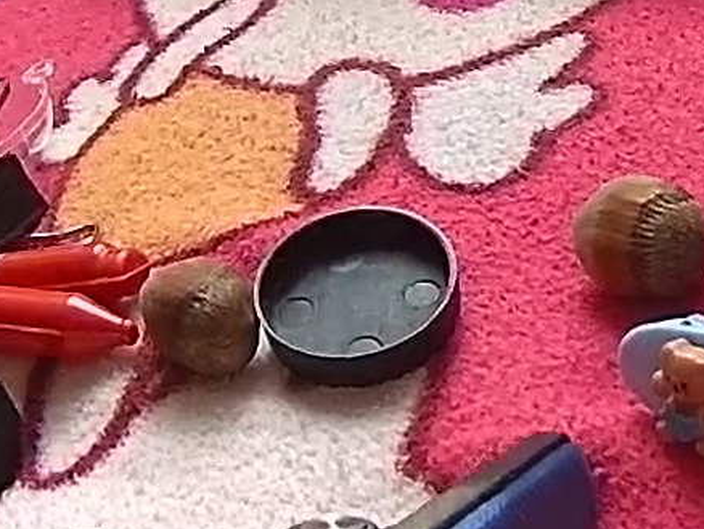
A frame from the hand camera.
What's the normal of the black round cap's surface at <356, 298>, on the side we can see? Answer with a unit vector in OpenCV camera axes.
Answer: x=-0.22, y=-0.73, z=-0.64
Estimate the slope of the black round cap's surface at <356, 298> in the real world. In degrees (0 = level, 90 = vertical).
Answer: 5°
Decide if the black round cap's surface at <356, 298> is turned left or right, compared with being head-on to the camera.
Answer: left
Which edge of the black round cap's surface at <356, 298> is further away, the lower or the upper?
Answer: upper
